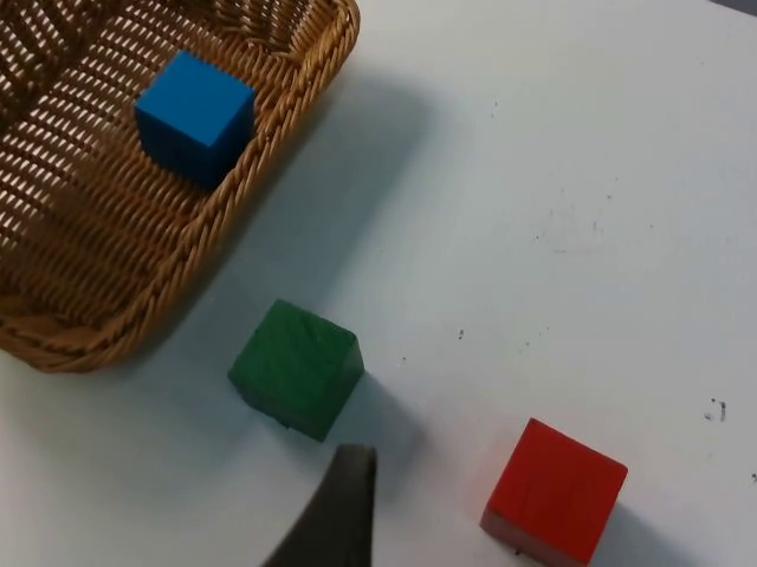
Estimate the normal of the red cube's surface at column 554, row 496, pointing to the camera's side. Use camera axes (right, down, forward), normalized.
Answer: x=-0.04, y=-0.47, z=-0.88
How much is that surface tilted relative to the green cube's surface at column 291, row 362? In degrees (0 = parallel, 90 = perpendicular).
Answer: 1 degree
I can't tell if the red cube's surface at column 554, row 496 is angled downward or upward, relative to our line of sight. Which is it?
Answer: up
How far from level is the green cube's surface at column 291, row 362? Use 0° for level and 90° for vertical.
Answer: 1 degree
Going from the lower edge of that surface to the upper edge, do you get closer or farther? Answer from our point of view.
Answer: farther
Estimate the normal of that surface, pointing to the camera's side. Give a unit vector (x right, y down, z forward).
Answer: x=-0.05, y=-0.46, z=-0.89
